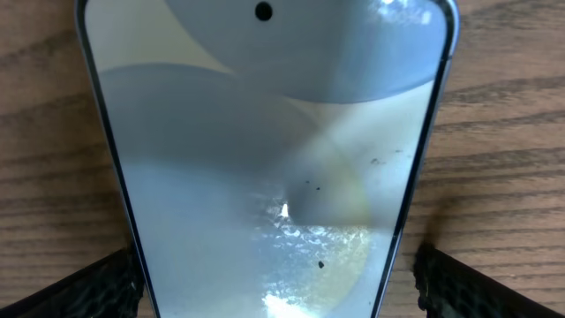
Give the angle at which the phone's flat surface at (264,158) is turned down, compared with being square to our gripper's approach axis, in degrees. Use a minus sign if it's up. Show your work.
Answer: Normal (right, down, forward): x=-0.03, y=0.46, z=-0.89
Fingers: x=0.01, y=-0.44, z=0.90
Result: 1
